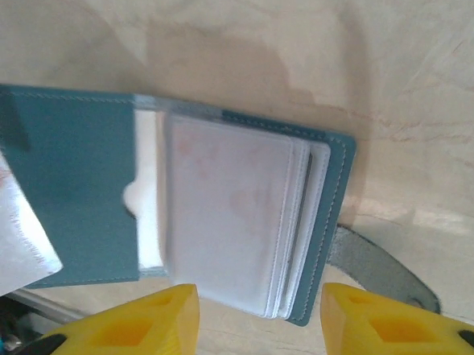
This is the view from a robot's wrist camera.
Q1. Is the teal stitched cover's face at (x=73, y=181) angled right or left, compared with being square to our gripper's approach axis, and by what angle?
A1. 25 degrees right.

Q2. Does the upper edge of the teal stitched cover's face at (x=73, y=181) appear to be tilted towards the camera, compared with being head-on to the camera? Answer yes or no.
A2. Yes.

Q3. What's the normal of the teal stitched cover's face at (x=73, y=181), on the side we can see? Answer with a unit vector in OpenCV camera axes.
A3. (0.37, 0.38, -0.85)

